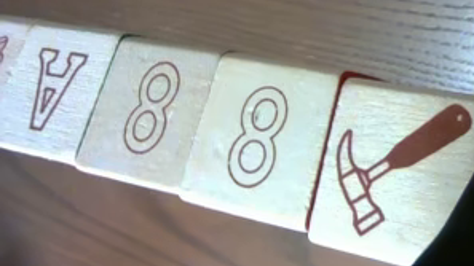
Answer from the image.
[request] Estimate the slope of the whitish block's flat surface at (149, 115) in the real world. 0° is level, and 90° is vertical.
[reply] 32 deg
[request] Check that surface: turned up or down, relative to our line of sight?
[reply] up
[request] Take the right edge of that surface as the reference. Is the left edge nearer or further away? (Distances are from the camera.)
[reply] further away
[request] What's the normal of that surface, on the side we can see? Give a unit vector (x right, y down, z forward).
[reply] x=-0.66, y=-0.07, z=-0.75
